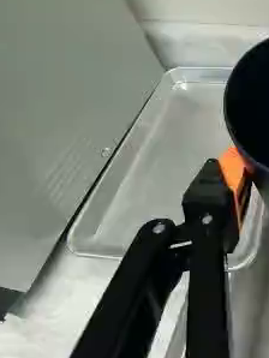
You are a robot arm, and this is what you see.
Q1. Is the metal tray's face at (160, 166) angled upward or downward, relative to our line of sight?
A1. Up

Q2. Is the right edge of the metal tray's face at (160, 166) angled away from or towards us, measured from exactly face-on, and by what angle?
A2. Towards by 25 deg

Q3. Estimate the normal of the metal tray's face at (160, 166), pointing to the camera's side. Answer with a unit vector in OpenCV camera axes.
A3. [-0.42, -0.48, -0.77]

